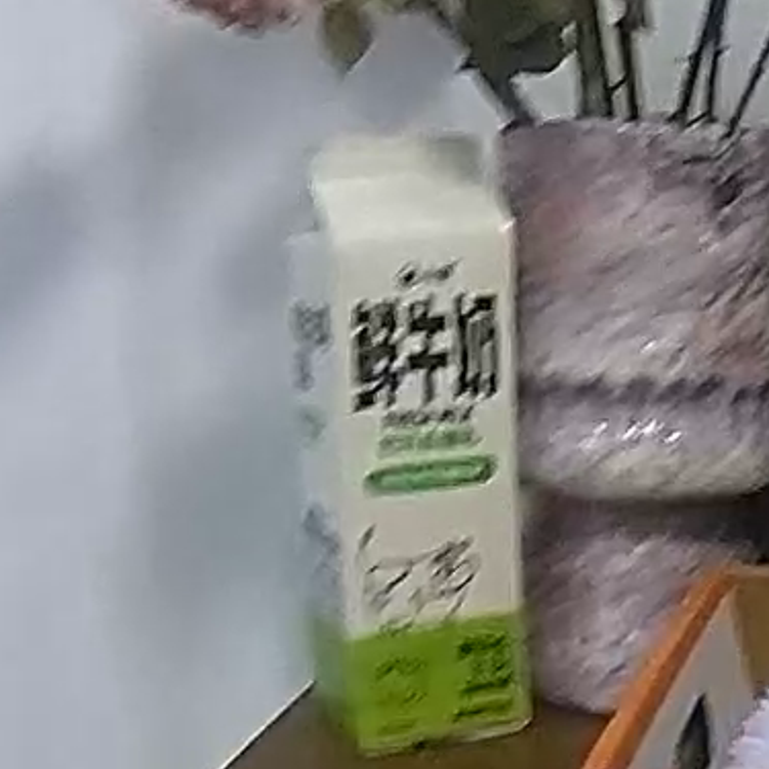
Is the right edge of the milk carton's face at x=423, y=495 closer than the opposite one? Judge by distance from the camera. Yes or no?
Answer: no
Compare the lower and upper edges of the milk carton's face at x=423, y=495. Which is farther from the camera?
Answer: the lower edge
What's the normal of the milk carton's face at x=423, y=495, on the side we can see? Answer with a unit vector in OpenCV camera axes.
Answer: x=0.27, y=0.10, z=-0.96
